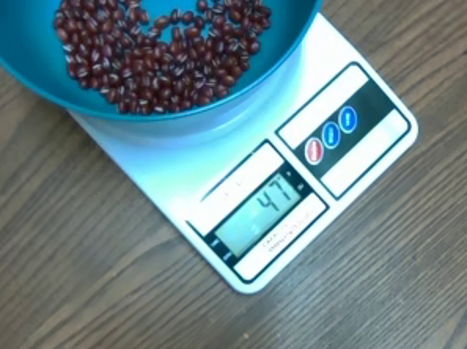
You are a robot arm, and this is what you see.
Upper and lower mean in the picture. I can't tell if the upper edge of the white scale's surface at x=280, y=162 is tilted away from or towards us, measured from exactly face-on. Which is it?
away
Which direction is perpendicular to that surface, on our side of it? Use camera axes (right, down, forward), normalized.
(0.06, -0.14, -0.99)
